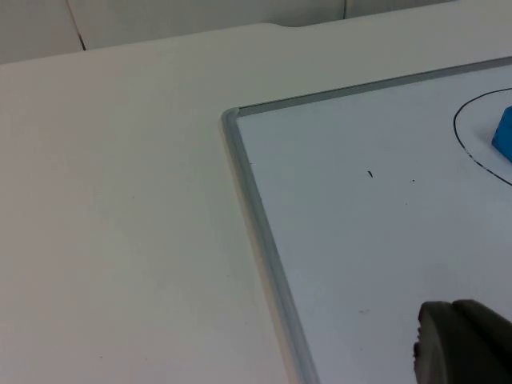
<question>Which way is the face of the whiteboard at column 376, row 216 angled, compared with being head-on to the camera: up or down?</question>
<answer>up</answer>
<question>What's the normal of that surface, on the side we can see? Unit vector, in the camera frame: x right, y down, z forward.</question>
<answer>[-0.06, -0.66, -0.75]</answer>
